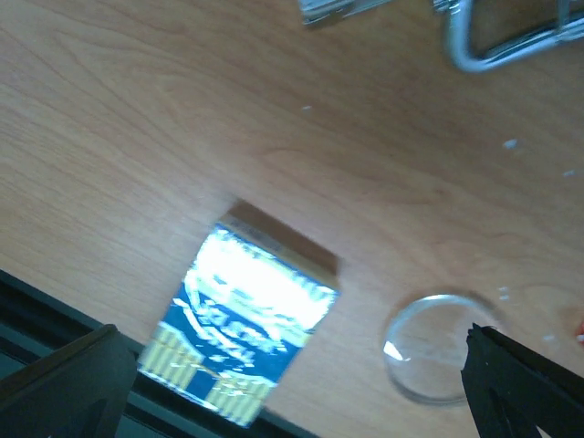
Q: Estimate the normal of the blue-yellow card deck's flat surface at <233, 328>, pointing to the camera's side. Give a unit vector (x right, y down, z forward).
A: (-0.06, 0.23, -0.97)
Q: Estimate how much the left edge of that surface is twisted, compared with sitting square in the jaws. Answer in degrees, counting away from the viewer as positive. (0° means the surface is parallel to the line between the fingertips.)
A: 2
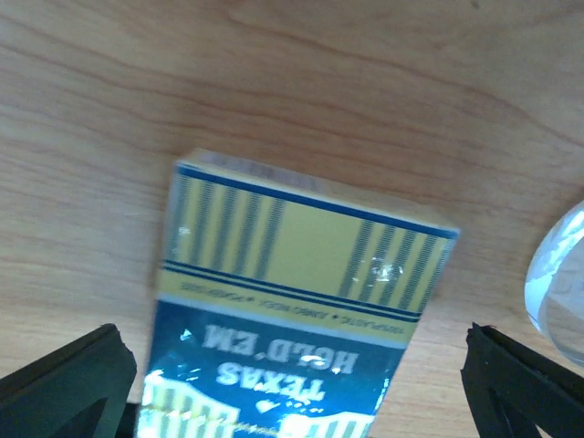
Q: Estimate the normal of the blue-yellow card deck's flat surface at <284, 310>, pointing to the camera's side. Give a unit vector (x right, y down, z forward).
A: (0.03, 0.34, -0.94)
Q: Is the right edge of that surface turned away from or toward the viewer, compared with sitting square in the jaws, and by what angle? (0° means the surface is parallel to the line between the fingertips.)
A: 3 degrees away
